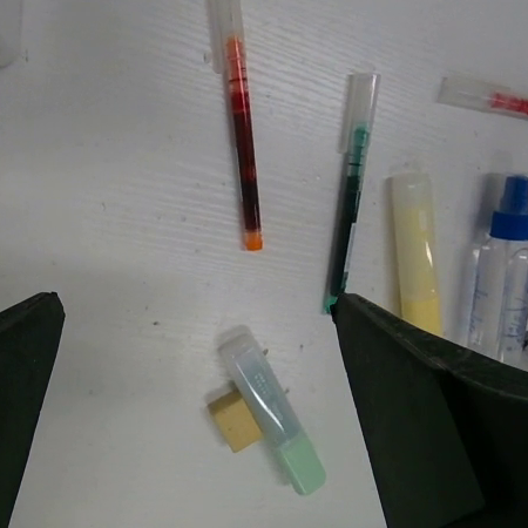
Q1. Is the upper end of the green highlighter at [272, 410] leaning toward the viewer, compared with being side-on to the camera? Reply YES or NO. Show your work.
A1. Ends: upper [234, 338]; lower [313, 491]
Axis, lower to upper (right, down, forward): [-0.41, -0.87, -0.29]
Result: YES

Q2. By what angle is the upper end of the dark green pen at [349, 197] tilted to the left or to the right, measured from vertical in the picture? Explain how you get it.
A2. Ends: upper [364, 73]; lower [334, 313]
Result: 7° right

